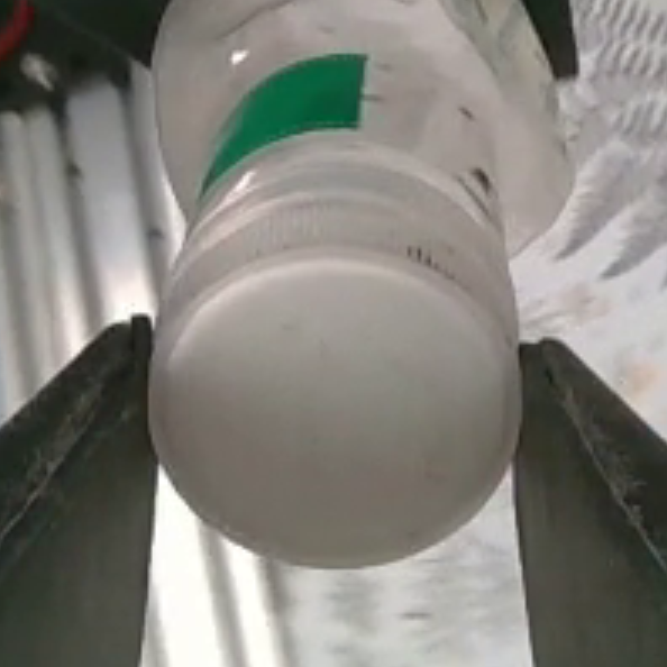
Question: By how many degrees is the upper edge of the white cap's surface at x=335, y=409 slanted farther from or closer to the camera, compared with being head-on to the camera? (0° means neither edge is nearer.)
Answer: 27 degrees closer

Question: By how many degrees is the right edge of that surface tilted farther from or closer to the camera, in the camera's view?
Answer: 2 degrees closer

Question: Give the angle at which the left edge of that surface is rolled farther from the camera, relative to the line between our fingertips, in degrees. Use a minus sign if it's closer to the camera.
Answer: 0

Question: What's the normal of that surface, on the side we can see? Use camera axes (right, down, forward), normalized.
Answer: (-0.02, 0.40, -0.92)

